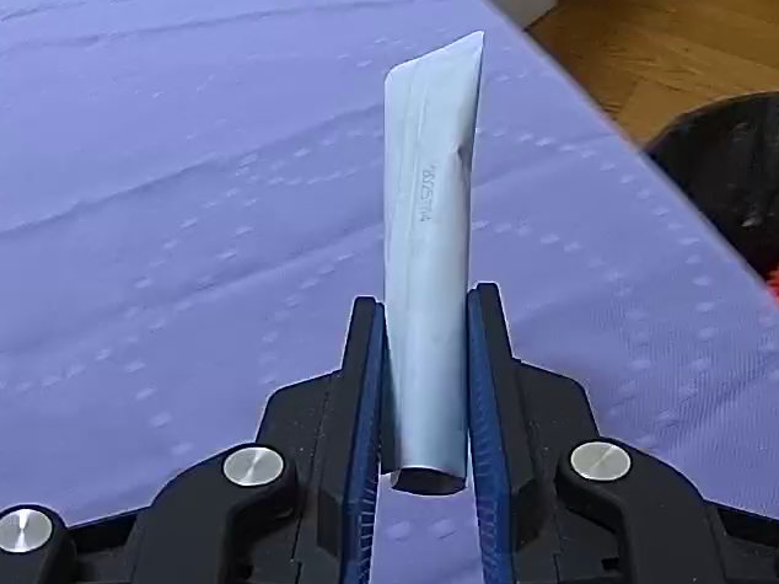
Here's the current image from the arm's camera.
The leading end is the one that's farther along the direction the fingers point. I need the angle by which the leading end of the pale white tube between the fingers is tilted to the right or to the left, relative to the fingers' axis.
To the right by 2 degrees.
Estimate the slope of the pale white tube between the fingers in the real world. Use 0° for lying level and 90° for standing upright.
5 degrees.
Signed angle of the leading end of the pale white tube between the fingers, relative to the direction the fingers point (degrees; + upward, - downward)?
29
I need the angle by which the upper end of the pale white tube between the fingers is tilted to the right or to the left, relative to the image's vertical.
To the right by 1 degree.
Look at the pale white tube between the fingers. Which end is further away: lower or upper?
The upper end.
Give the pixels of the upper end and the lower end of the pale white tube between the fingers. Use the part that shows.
<433, 32> and <424, 493>
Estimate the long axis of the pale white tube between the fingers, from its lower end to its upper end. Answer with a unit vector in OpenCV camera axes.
x=0.05, y=-0.84, z=0.55
